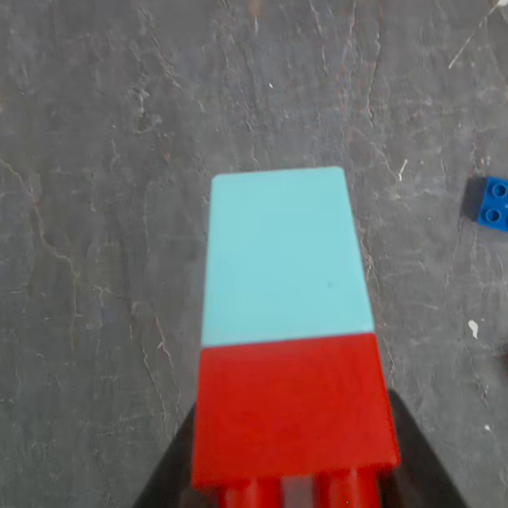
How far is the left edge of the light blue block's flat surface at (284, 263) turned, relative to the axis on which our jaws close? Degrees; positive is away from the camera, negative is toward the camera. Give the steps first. Normal (right, down, forward): x=-0.10, y=-0.52, z=-0.85
Line between the fingertips: x=0.99, y=0.01, z=-0.10
Result: 1
